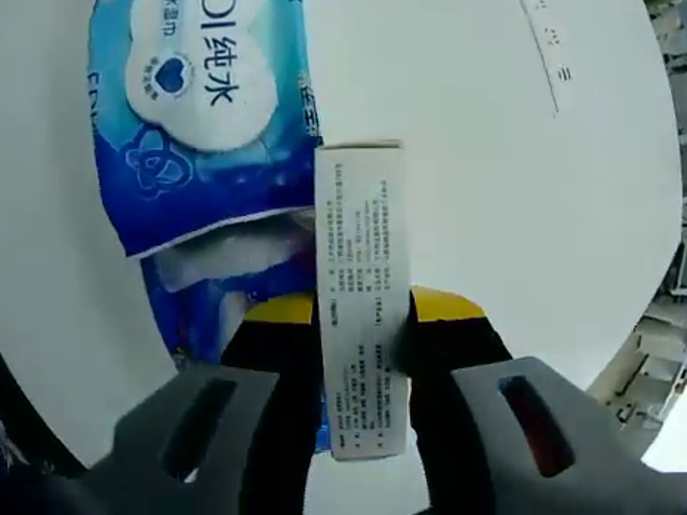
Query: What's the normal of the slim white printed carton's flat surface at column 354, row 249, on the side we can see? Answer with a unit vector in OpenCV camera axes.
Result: [0.02, 0.17, -0.98]
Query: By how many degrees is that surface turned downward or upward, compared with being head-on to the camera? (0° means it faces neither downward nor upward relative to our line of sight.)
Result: 8° downward
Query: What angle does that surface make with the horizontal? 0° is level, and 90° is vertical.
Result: 15°
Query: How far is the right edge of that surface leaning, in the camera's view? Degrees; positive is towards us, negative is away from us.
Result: -3
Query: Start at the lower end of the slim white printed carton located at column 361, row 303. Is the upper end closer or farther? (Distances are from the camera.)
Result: Closer
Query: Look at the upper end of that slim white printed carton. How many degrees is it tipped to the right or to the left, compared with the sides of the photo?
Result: 1° to the left
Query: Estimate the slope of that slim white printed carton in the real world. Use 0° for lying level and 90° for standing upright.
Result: 6°
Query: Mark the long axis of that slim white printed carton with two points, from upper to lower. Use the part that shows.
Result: column 359, row 141 and column 364, row 460
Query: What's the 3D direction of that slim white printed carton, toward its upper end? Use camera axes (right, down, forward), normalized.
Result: [-0.01, -0.99, -0.14]
